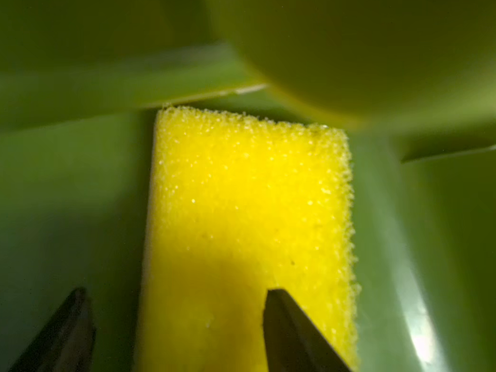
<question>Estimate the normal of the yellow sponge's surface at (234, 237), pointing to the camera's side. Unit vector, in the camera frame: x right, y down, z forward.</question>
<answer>x=0.34, y=0.02, z=-0.94</answer>
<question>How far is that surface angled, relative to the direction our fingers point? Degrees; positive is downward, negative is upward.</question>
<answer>-38</answer>
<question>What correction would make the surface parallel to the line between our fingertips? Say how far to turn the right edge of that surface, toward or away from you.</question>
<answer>turn it 7° toward me</answer>
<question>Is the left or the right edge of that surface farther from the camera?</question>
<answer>right</answer>
